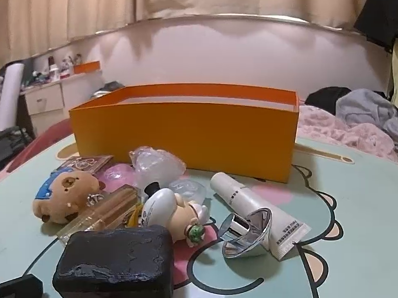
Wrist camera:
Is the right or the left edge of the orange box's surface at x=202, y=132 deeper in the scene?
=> left
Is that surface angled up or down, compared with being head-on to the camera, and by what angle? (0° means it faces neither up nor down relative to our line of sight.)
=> 19° down
